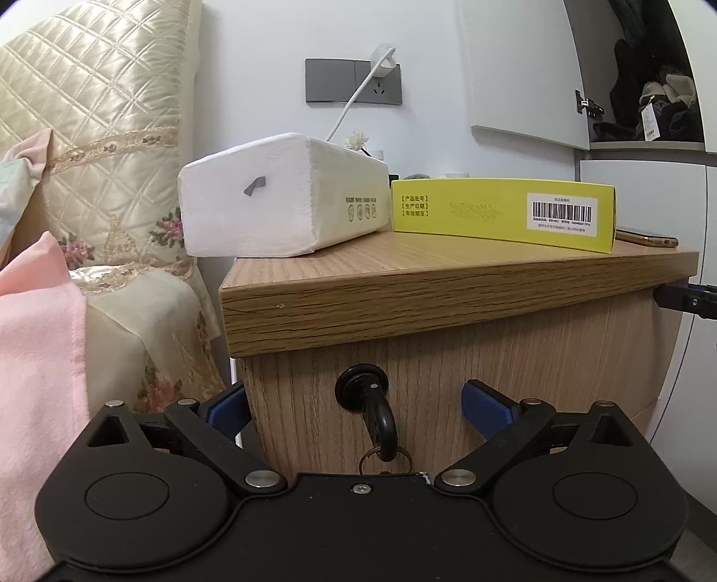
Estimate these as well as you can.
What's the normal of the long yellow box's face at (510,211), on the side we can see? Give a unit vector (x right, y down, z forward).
[-0.69, 0.18, -0.70]
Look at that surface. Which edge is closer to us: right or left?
the right edge
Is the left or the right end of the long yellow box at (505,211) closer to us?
the right end
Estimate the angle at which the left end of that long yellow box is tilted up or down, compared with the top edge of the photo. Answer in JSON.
{"direction": "up", "degrees": 3}
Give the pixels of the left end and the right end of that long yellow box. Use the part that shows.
(391,209) and (616,220)
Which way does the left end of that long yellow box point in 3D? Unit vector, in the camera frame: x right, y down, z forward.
[-0.72, -0.14, 0.68]
